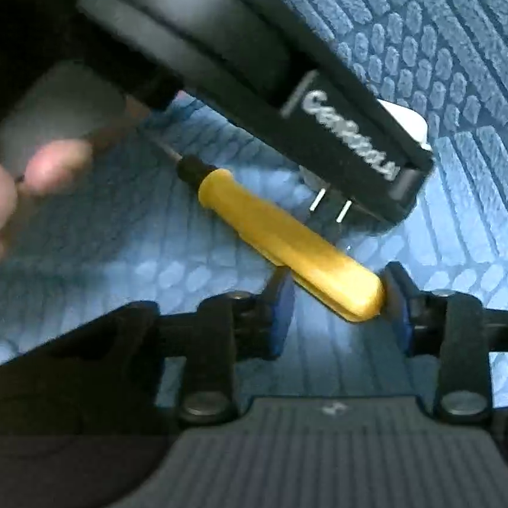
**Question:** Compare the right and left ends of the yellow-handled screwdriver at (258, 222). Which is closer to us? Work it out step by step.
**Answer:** Ends: right (380, 311); left (141, 127)
Axis, left to right (right, down, forward): x=0.66, y=0.54, z=-0.51
Result: The right end

